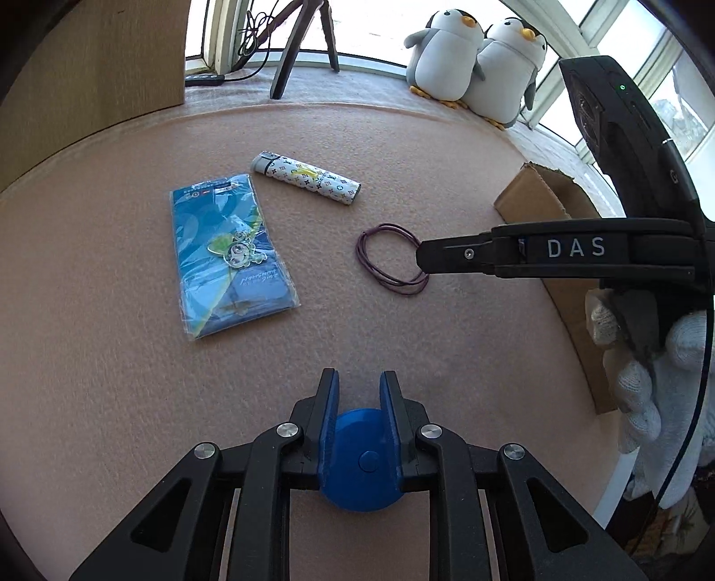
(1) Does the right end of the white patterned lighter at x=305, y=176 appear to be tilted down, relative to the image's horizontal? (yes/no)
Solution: Yes.
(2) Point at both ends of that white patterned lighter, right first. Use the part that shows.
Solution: x=356, y=196 and x=253, y=159
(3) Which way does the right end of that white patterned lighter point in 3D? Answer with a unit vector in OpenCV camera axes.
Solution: x=0.91, y=0.40, z=0.08
